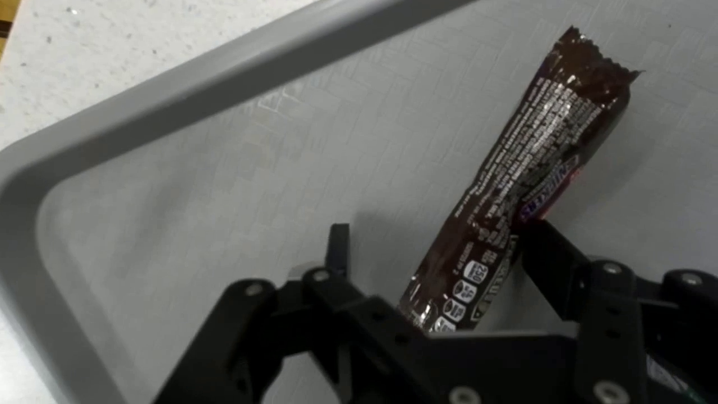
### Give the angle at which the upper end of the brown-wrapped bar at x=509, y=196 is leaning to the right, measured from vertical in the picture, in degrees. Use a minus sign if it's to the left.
32

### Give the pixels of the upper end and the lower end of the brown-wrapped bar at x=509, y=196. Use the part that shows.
x=607, y=41 and x=424, y=330

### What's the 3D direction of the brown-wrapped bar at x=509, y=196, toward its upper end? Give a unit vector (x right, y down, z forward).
(0.45, -0.85, -0.26)

